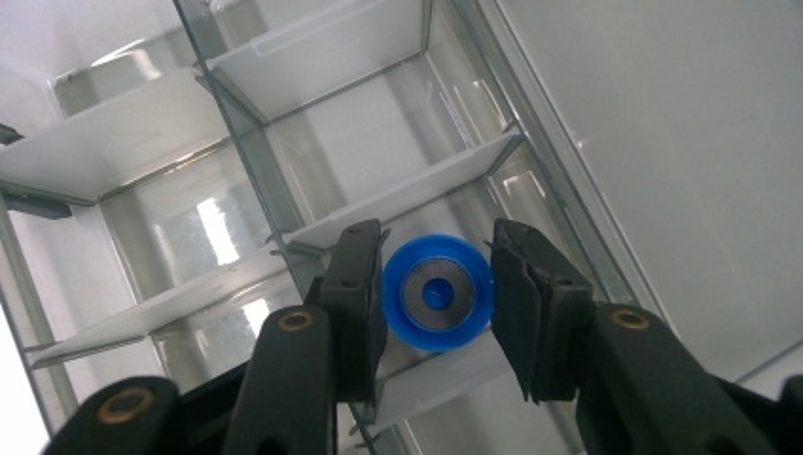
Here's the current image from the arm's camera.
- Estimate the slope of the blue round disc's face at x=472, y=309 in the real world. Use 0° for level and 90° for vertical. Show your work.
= Normal (right, down, forward): (-0.09, 0.04, -1.00)
Up: (-0.02, -0.09, -1.00)
Result: 8 deg
